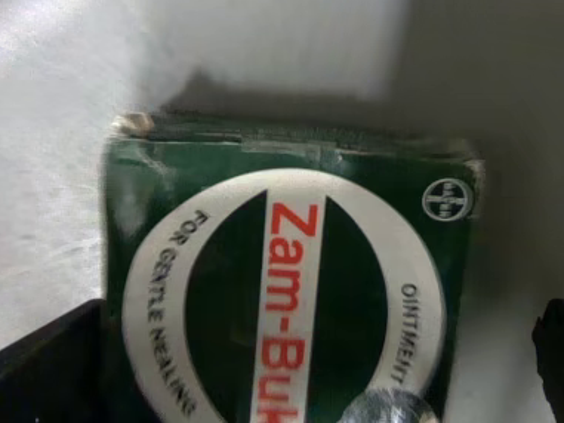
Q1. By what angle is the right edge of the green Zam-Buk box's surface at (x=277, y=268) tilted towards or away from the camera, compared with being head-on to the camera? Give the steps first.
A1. Normal (right, down, forward): (-0.05, 0.21, -0.98)
Result: 3° towards the camera

